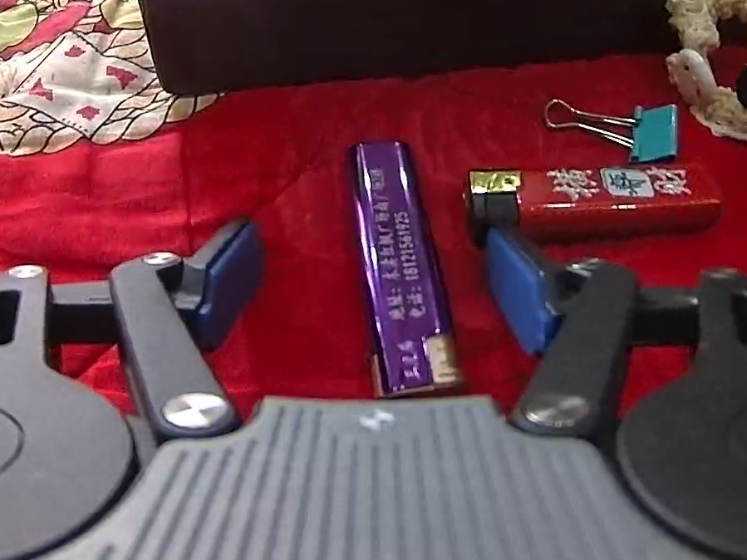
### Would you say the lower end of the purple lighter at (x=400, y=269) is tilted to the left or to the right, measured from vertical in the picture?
To the right

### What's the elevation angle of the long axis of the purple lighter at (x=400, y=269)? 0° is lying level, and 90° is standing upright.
1°

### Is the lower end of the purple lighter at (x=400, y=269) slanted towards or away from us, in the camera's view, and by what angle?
Towards us by 34°

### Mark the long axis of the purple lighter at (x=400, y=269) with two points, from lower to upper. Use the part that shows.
(x=423, y=397) and (x=377, y=140)

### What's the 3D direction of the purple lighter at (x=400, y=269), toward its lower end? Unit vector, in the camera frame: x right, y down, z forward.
[0.12, 0.84, -0.53]

